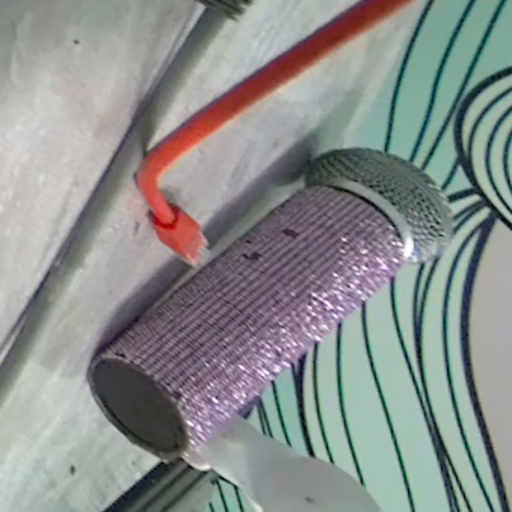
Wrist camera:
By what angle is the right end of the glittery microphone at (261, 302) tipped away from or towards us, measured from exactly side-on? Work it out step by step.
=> Ends: right (418, 169); left (116, 425)
Axis, left to right (right, down, forward): (0.46, -0.46, 0.77)
Result: Away by 50°.
